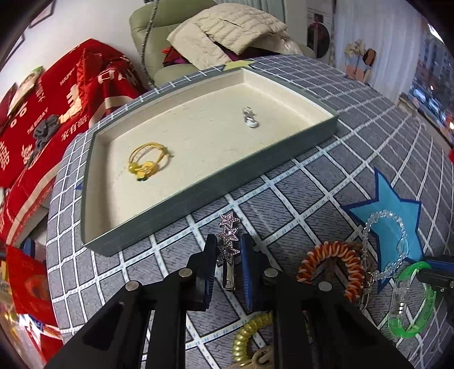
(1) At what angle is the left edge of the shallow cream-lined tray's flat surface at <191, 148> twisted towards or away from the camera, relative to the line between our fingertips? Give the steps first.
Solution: Normal (right, down, forward): [-0.12, -0.57, -0.81]
Line between the fingertips: [1.00, 0.01, 0.00]
Result: 7° away from the camera.
